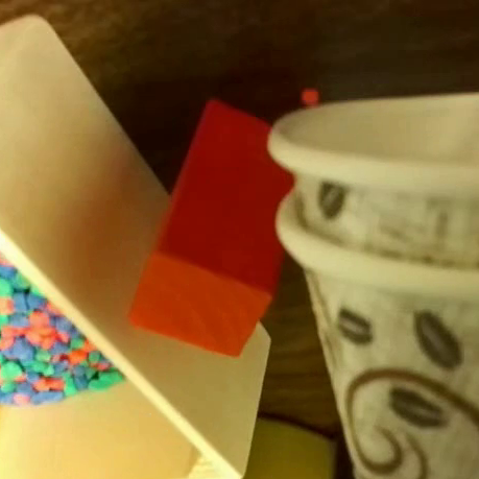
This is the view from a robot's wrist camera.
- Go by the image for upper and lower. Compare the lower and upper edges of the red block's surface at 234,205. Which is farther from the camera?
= The upper edge.
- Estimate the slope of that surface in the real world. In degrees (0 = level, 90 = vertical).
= 89 degrees.
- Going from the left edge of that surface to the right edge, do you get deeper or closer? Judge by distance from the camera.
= Deeper.
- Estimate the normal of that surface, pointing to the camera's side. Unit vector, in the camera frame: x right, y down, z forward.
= [0.23, -0.64, -0.74]
